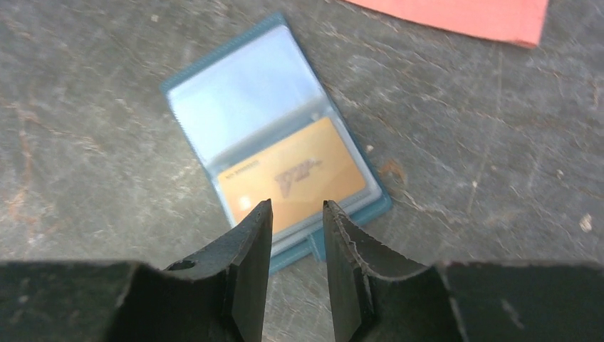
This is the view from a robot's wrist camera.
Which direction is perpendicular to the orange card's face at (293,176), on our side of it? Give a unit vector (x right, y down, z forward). (-0.14, -0.12, -0.98)
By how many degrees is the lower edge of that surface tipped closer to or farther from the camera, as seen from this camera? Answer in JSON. {"direction": "closer", "degrees": 6}
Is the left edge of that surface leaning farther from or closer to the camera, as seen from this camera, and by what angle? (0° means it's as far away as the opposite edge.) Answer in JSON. {"direction": "farther", "degrees": 9}
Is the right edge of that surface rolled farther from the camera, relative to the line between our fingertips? no
